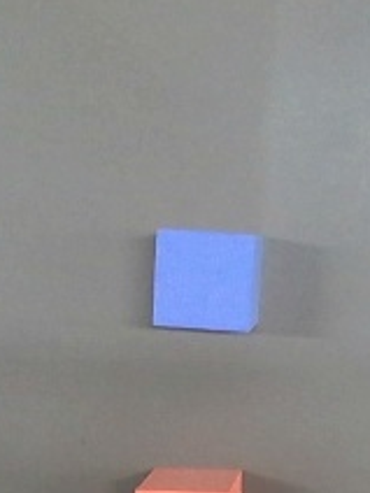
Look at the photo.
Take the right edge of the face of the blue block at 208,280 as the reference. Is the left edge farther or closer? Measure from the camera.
Farther.
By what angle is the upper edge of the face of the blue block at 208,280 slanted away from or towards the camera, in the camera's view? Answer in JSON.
{"direction": "towards", "degrees": 4}
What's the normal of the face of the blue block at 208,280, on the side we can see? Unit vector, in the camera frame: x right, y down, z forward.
x=-0.19, y=0.03, z=-0.98
